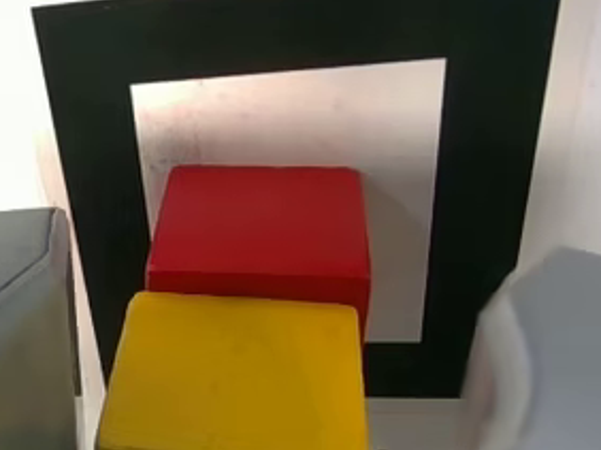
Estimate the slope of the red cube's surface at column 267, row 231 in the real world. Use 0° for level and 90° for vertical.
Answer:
89 deg.
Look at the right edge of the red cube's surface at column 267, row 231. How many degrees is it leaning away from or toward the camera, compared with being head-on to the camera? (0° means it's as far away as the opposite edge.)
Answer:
3 deg away from the camera.
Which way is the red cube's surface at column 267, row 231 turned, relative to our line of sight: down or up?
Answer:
Up.
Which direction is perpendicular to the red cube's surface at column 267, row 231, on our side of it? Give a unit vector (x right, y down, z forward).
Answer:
x=0.05, y=-0.84, z=-0.54
